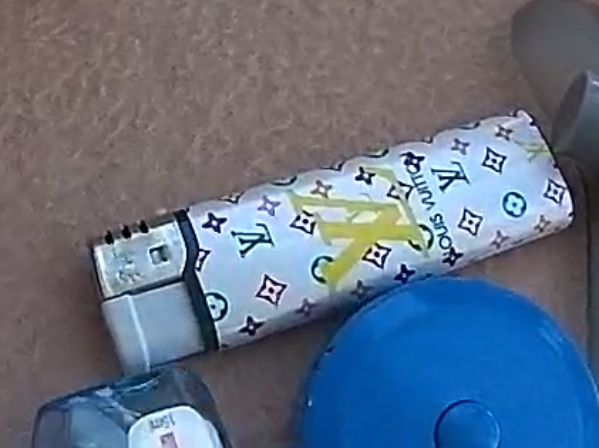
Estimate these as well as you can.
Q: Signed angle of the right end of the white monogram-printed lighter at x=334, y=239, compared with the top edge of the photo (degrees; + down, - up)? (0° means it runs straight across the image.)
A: -20
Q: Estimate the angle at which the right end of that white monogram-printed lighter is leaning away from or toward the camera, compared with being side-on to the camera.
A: 20° away
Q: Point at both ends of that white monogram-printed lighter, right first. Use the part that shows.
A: x=561, y=155 and x=104, y=321
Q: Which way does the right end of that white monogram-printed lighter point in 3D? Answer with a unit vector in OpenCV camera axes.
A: x=0.91, y=-0.32, z=0.28
